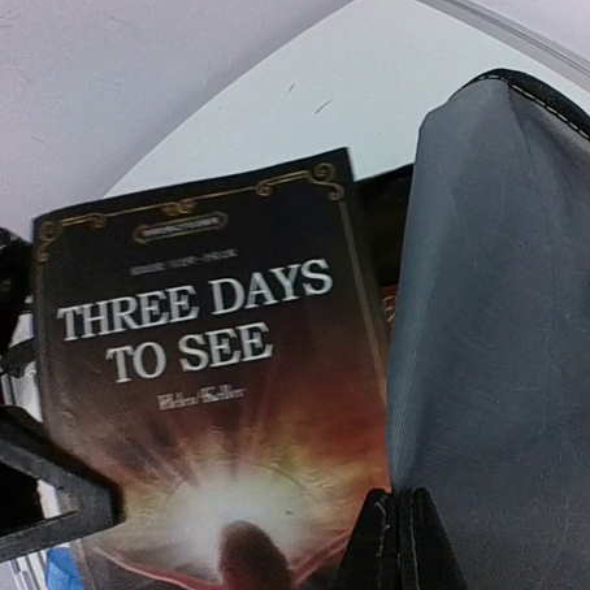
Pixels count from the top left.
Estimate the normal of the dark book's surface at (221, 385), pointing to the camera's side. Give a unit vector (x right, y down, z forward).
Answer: (-0.09, -0.24, -0.97)
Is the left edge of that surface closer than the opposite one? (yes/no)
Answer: no
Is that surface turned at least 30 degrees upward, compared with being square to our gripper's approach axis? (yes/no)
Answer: yes
